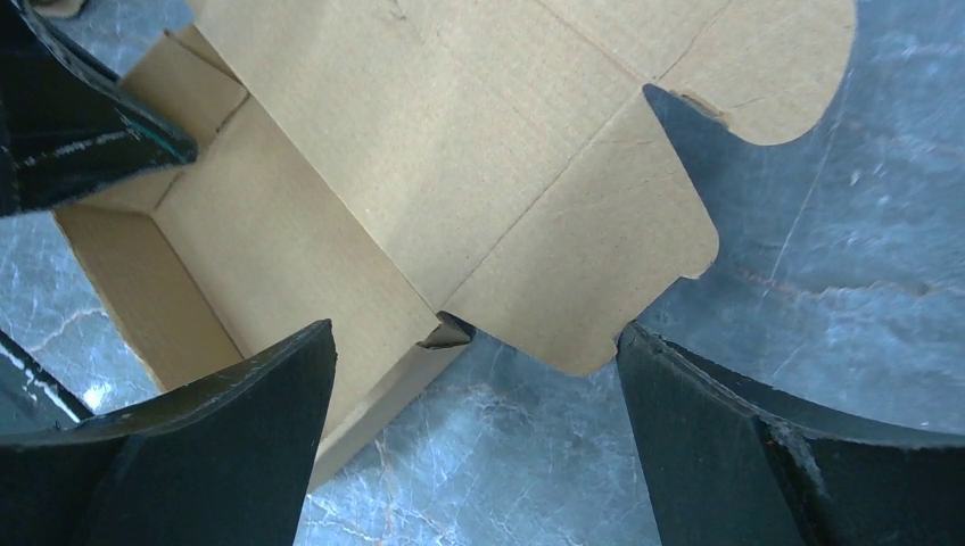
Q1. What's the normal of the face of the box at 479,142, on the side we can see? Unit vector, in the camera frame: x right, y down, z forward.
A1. x=-0.38, y=0.06, z=-0.92

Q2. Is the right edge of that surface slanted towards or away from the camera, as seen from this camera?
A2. Towards.

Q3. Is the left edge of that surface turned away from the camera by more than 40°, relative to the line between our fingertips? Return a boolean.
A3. False

